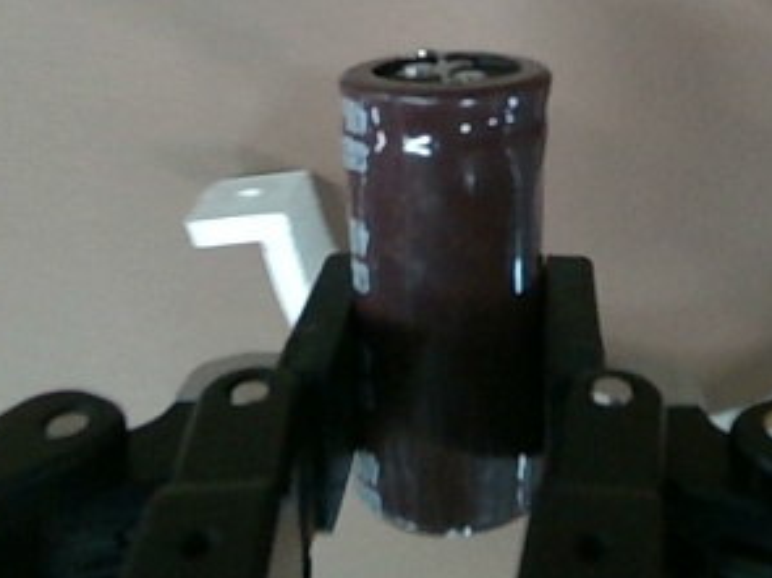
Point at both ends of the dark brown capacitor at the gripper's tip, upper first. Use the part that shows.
(441, 53) and (451, 533)
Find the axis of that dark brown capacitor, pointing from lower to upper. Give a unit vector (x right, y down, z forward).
[-0.04, -0.93, -0.36]
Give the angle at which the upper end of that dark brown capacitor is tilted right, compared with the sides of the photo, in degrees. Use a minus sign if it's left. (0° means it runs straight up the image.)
-1
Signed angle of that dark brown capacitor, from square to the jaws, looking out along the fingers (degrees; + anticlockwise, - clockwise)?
0
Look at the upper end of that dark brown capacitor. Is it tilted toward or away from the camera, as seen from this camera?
toward the camera
